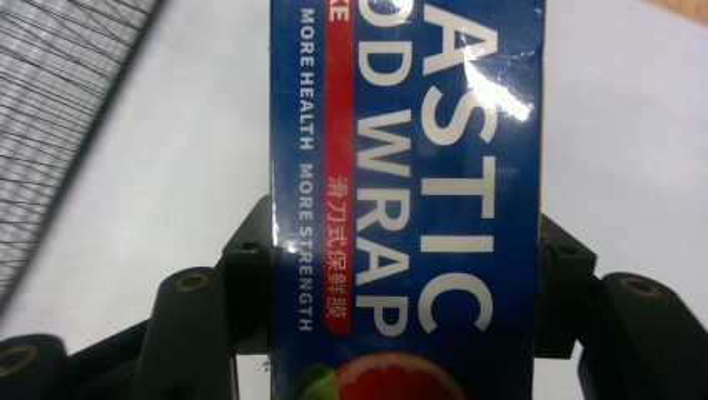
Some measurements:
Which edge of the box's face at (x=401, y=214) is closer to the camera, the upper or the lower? the upper edge
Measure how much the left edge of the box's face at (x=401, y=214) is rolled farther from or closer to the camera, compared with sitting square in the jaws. farther from the camera by 2°
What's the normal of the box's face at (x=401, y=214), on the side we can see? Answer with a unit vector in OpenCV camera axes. (-0.02, 0.10, -0.99)
